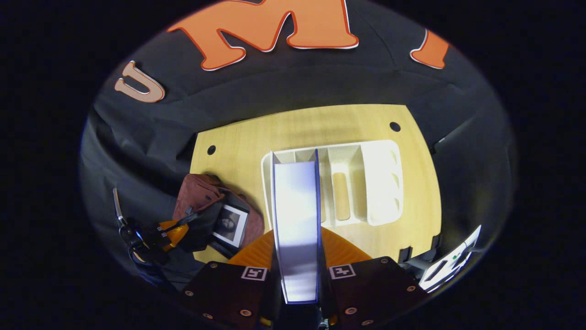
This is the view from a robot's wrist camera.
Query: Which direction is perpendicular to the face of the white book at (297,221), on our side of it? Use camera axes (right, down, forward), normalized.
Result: [-0.02, -0.18, -0.98]
